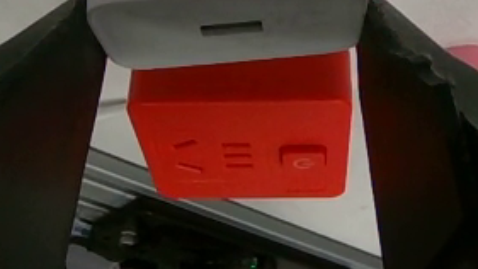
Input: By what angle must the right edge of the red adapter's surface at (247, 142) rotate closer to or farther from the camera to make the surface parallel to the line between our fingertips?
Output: Turn it 1 degree farther from the camera
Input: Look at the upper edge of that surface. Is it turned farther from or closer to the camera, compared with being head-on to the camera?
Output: Closer
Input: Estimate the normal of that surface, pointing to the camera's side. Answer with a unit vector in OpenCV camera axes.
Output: (-0.04, 0.87, -0.49)
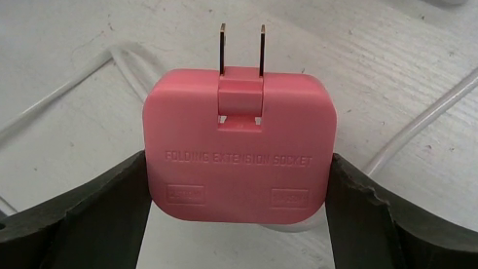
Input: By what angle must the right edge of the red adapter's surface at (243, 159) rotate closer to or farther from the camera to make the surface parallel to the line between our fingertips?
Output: 0 degrees
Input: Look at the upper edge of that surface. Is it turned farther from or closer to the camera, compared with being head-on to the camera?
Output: Closer
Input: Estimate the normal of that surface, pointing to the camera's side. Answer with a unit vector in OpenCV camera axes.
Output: (-0.04, 0.40, -0.91)
